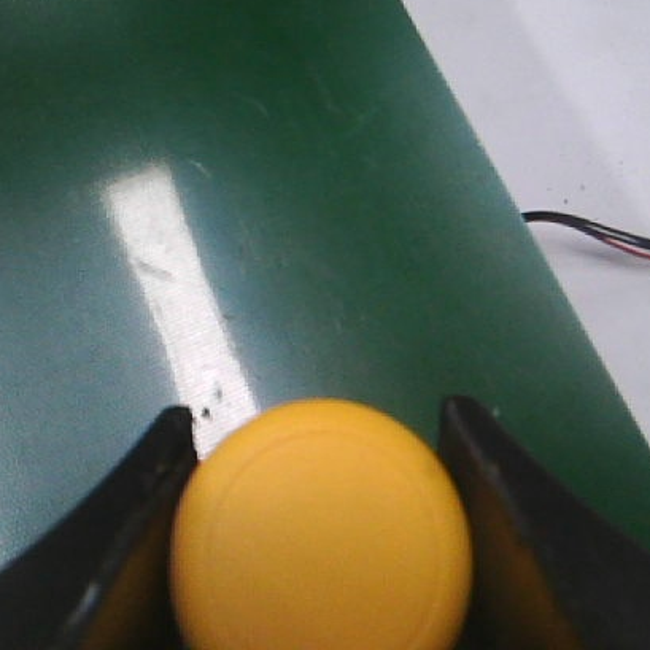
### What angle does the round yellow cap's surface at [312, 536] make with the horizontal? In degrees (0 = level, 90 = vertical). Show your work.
Normal (right, down, forward): x=0.04, y=-0.36, z=-0.93
Up: x=0.07, y=-0.25, z=-0.96
Result: 6 degrees

